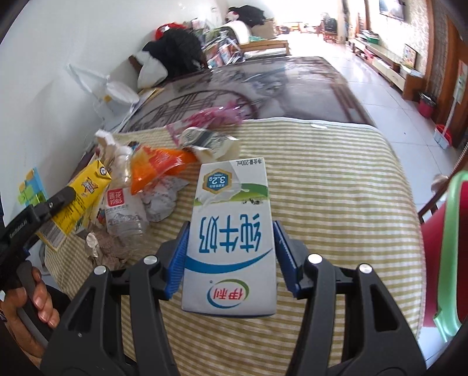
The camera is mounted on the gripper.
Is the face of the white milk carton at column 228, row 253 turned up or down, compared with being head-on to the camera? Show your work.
Normal (right, down, forward): (-0.18, -0.52, -0.83)
Result: up
